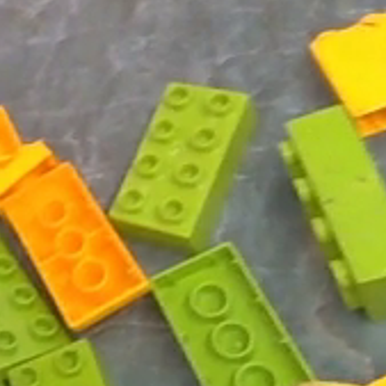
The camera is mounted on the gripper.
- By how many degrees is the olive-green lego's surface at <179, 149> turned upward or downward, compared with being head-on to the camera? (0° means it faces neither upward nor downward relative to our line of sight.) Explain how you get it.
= Normal (right, down, forward): (-0.23, -0.49, -0.84)
Result: 32° up.
